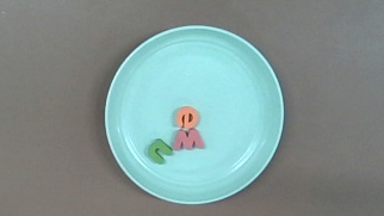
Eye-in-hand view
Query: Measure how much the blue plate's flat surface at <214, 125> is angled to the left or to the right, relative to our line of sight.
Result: right by 8°
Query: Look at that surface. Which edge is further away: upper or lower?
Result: lower
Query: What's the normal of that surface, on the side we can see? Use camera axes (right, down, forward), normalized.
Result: x=0.09, y=0.11, z=-0.99
